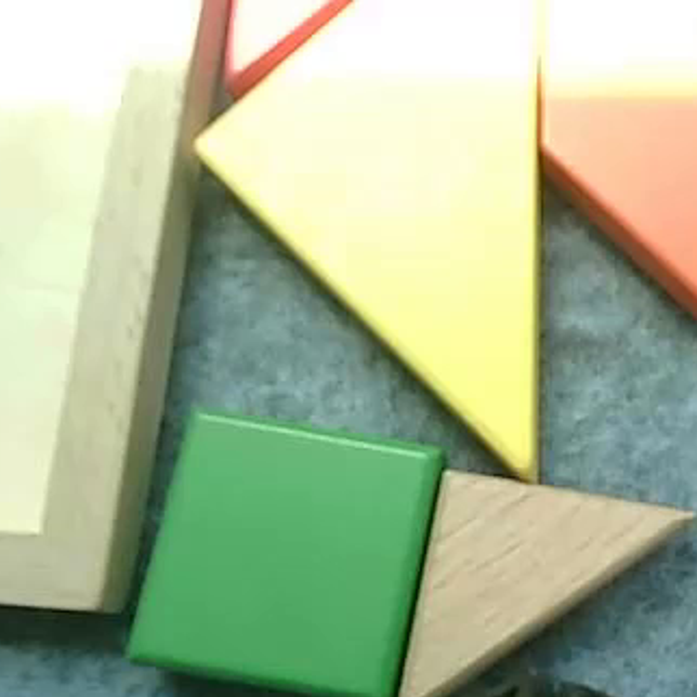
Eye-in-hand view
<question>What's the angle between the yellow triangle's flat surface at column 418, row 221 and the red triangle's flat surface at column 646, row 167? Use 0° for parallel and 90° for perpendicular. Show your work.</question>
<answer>Normal (right, down, forward): (-0.23, -0.34, -0.91)
Other normal: (-0.21, -0.33, -0.92)
Result: 1°.</answer>
